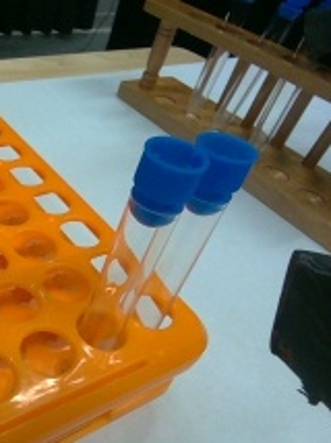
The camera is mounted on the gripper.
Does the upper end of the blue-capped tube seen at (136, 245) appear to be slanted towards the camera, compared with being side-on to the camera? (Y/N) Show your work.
Ends: upper (183, 140); lower (91, 345)
Axis, lower to upper (right, down, forward): (0.34, -0.74, -0.59)
Result: Y

